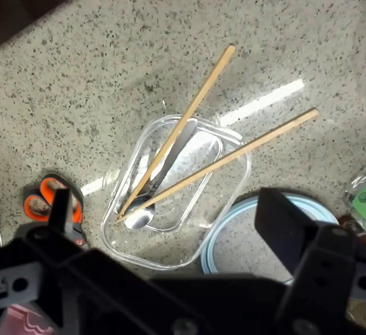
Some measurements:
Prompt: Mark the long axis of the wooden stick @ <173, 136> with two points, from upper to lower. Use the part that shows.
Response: <234, 45> and <118, 216>

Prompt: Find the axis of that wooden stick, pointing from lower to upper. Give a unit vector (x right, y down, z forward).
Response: [0.51, -0.69, -0.52]

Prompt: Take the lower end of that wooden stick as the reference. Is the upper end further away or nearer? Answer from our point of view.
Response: nearer

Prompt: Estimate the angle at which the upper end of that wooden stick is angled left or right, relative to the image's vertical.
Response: 34° right

